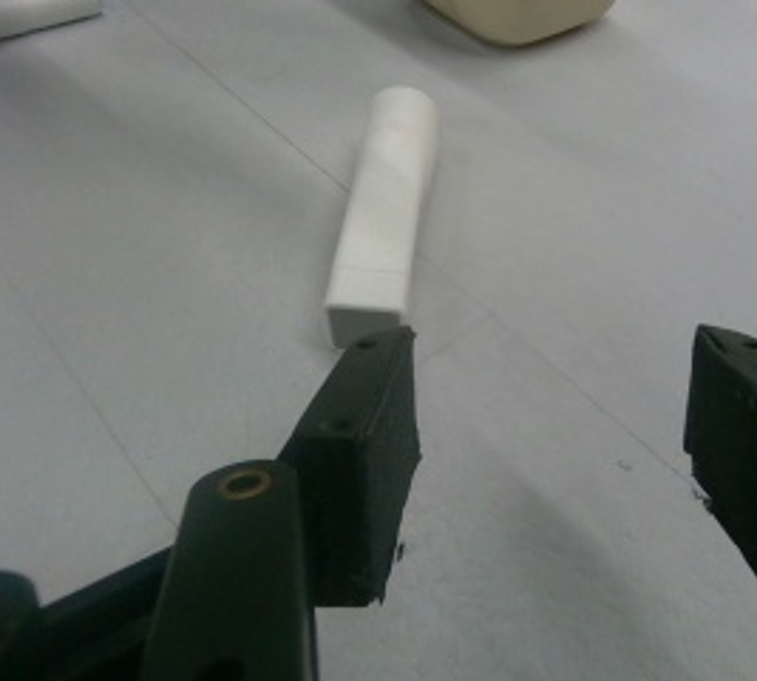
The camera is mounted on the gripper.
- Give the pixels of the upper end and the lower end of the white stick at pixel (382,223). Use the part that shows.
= (412,88) and (355,350)
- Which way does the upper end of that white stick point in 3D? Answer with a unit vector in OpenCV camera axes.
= [0.15, -0.81, 0.57]
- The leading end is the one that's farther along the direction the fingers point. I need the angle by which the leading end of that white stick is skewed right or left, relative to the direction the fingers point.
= Right by 3°.
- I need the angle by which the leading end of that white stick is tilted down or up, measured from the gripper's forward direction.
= Up by 36°.
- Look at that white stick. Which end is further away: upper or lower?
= The upper end.
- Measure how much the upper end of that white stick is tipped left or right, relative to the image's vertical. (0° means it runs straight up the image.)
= Right by 12°.
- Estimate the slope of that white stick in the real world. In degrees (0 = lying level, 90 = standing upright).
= 2°.
